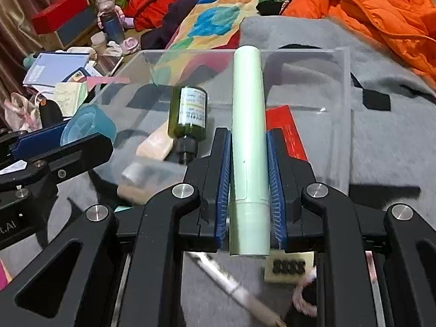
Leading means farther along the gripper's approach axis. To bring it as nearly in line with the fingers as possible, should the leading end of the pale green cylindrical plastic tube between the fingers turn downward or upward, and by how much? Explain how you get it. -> Ends: upper (246, 46); lower (251, 258)
Axis, lower to upper (right, down, forward): [0.04, -0.92, 0.39]
Fingers: [0.08, -0.56, 0.82]
Result: turn it 33 degrees down
